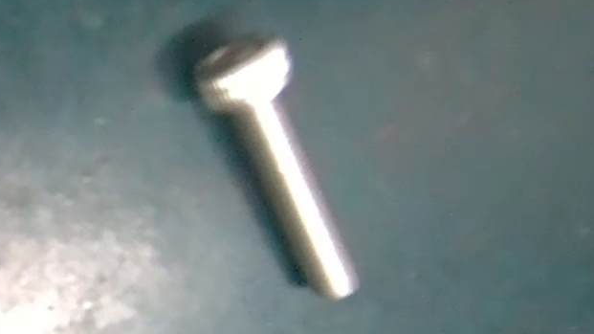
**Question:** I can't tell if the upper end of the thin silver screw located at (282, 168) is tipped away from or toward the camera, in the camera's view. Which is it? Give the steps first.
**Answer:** Ends: upper (226, 44); lower (340, 298)
Axis, lower to upper (right, down, forward): [-0.33, -0.84, -0.44]
Result: Toward the camera.

